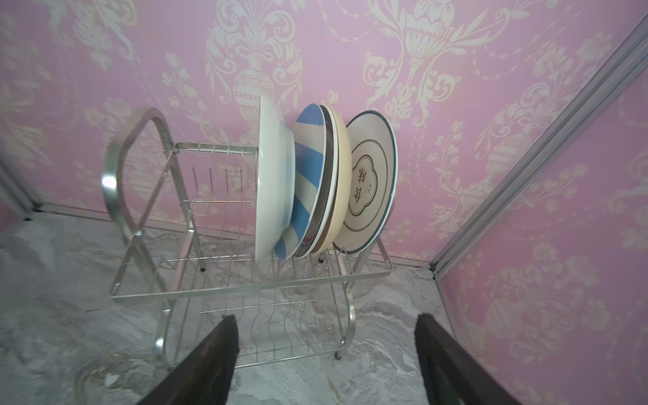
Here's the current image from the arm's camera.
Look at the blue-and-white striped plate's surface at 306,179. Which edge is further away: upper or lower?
upper
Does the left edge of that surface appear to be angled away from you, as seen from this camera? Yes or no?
yes
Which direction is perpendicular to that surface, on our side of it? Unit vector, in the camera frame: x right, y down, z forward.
(-0.88, -0.20, -0.42)
